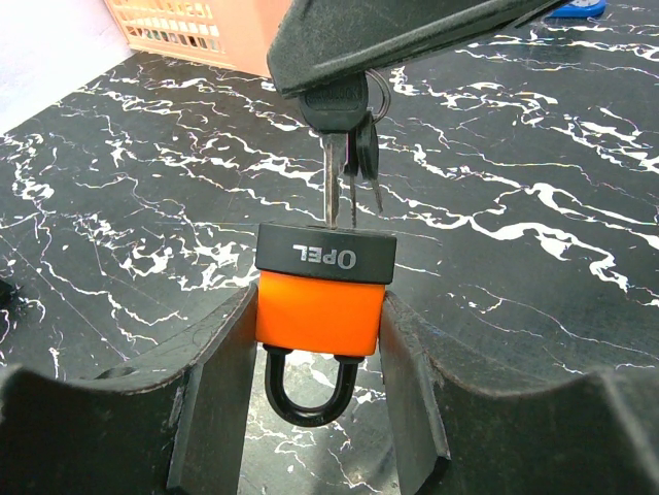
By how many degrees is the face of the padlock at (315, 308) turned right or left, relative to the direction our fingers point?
left by 2°
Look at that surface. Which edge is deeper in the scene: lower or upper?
the lower edge
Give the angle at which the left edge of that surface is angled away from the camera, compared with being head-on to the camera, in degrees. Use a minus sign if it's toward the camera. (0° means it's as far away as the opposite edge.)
3
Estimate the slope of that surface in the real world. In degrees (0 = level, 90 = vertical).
49°
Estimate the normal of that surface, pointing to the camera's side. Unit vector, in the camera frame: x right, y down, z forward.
[-0.02, 0.14, -0.99]
